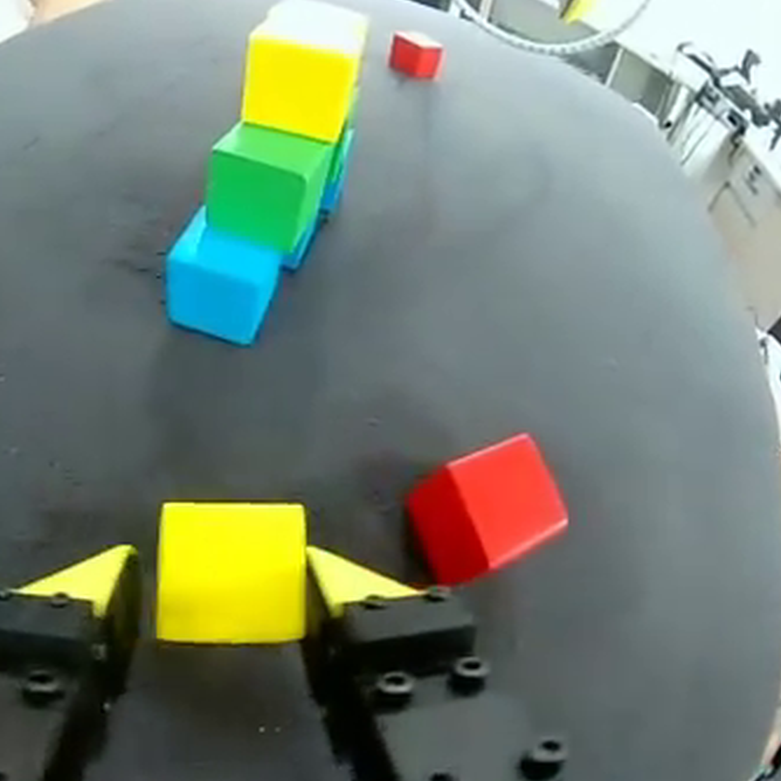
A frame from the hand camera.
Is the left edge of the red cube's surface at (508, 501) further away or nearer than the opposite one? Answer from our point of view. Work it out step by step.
Normal (right, down, forward): x=0.31, y=-0.51, z=-0.80
Result: Nearer

